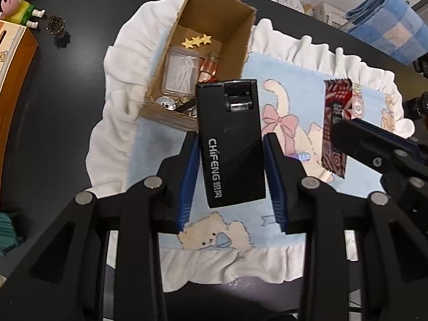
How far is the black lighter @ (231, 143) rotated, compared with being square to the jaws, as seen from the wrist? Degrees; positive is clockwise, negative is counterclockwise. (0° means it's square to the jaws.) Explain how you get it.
Ends: upper (226, 80); lower (236, 206)
Axis, lower to upper (right, down, forward): x=-0.09, y=-0.96, z=-0.26
Fingers: x=0.06, y=-0.58, z=0.81
Result: -5

